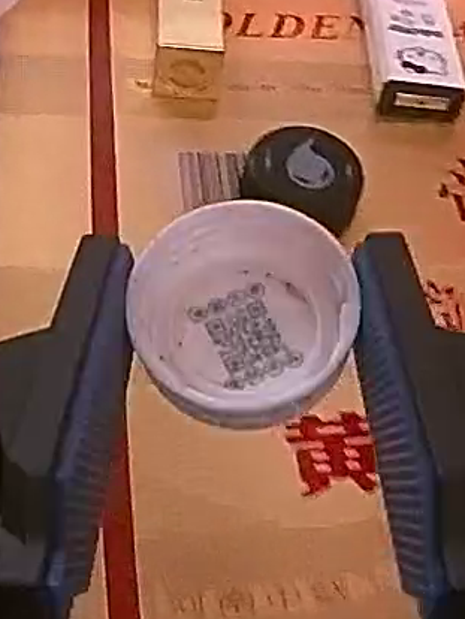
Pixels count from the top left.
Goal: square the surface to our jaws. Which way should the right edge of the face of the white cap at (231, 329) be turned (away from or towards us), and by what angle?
Turn it 8° towards us.

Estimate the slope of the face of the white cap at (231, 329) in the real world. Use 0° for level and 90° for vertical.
13°.

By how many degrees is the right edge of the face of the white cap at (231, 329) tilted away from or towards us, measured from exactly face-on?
9° away.

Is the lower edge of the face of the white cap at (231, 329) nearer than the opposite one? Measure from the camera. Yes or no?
Yes.

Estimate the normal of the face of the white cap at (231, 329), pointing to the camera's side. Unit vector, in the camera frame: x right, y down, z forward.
(0.15, -0.29, -0.95)

